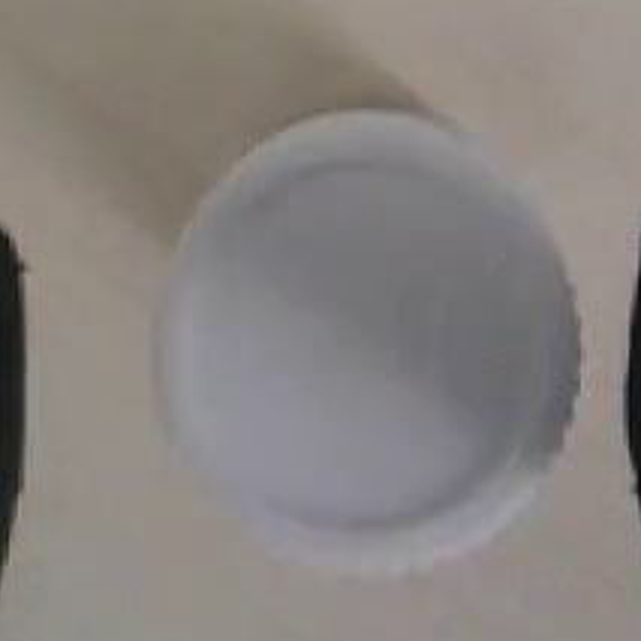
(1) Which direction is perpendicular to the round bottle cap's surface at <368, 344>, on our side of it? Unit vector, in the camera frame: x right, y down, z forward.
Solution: (-0.14, 0.11, -0.98)
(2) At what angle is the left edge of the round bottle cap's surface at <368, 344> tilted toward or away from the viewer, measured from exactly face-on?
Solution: Away from the viewer by 6 deg
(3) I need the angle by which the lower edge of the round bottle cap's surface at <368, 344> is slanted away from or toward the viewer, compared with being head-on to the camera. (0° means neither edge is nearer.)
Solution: Away from the viewer by 7 deg
